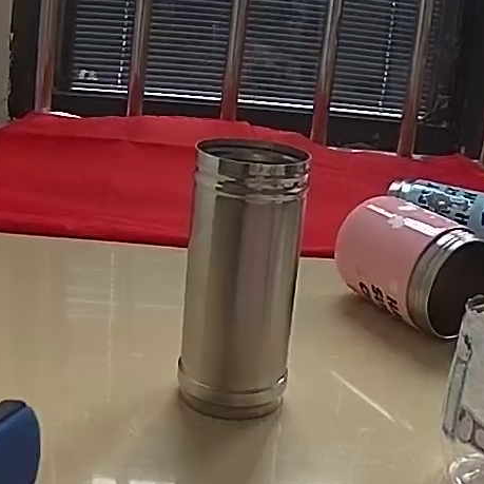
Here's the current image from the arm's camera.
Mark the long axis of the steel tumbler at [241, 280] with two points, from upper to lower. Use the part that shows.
[255, 140] and [229, 419]
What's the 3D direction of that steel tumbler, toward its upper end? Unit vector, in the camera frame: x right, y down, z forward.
(0.09, -0.95, -0.30)
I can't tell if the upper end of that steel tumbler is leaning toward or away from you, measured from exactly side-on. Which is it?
toward
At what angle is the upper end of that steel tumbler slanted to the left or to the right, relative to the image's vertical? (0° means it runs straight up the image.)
right by 5°
